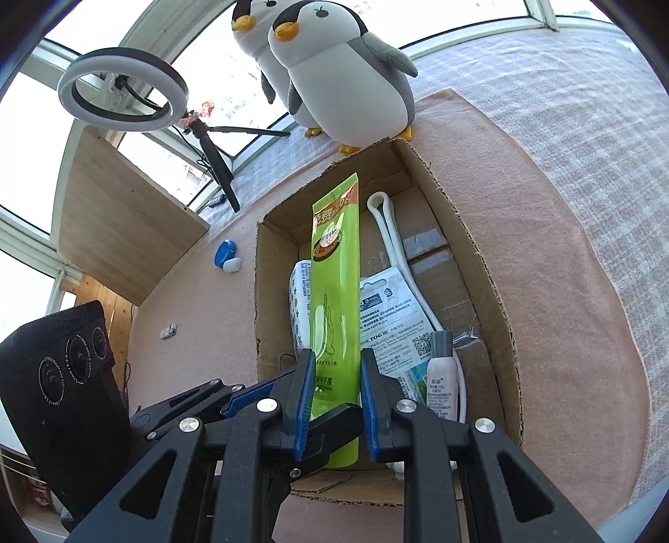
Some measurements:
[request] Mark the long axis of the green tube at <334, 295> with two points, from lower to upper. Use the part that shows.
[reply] <335, 418> and <333, 173>
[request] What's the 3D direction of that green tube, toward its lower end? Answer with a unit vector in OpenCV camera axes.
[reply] (0.01, 0.94, -0.35)
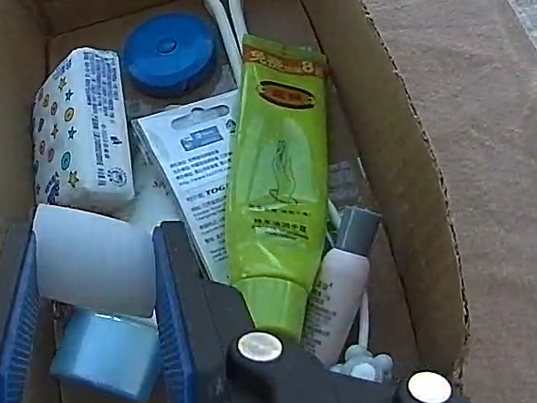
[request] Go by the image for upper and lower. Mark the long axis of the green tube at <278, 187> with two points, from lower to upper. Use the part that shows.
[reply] <263, 338> and <284, 34>
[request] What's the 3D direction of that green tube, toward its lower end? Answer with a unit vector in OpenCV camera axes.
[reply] (-0.06, 0.79, -0.61)
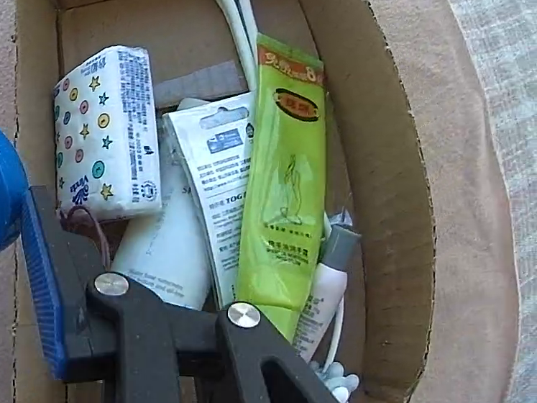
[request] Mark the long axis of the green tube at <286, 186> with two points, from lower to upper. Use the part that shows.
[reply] <257, 338> and <289, 32>
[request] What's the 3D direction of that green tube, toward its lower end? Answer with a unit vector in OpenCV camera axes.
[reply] (-0.10, 0.89, -0.44)
